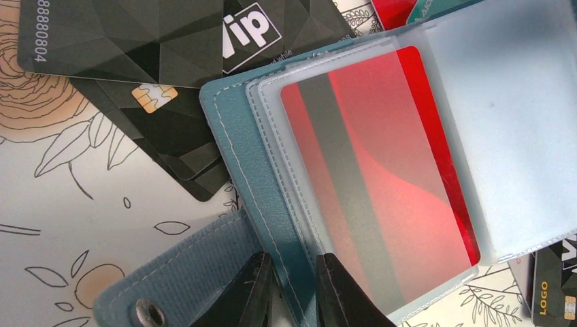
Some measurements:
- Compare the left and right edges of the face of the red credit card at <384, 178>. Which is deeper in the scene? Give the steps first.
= Normal (right, down, forward): x=0.25, y=0.01, z=-0.97
Result: the right edge
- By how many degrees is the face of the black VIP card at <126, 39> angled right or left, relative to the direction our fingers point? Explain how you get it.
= Normal (right, down, forward): x=0.33, y=-0.08, z=-0.94
Fingers: x=0.02, y=-0.42, z=0.91
Result: right by 24 degrees
